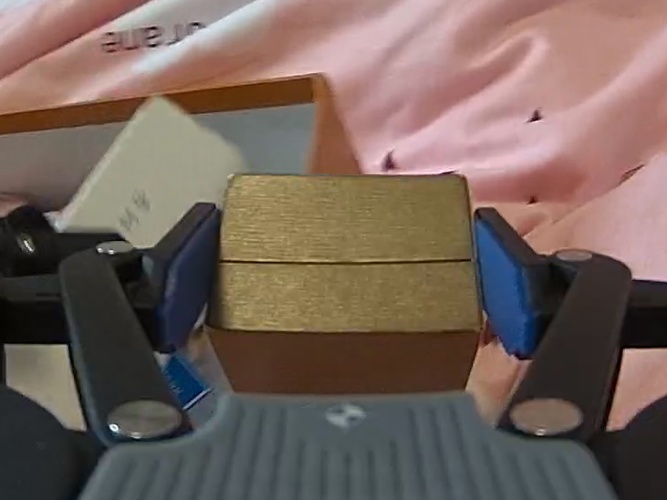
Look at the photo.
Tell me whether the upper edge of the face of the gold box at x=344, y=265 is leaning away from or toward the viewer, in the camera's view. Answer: Away.
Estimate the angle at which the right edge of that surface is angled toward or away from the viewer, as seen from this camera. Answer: 1° toward.
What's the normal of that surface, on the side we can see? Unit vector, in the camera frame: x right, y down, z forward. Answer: [-0.03, -0.55, -0.84]
